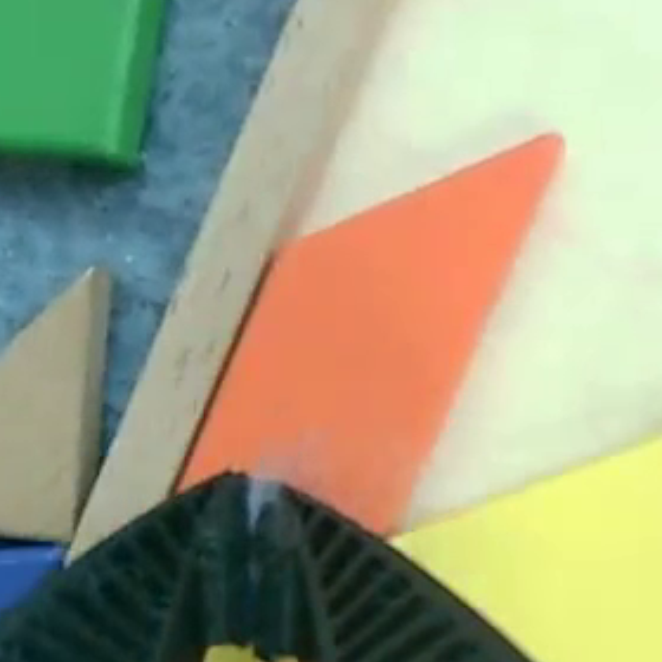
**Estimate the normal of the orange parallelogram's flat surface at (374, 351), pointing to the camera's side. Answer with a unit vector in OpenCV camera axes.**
[-0.23, -0.03, -0.97]

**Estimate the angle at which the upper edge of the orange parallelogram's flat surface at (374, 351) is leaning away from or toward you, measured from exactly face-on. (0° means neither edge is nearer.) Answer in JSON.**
{"direction": "away", "degrees": 1}

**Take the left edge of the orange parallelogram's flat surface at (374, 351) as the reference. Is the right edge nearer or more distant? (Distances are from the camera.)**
Nearer

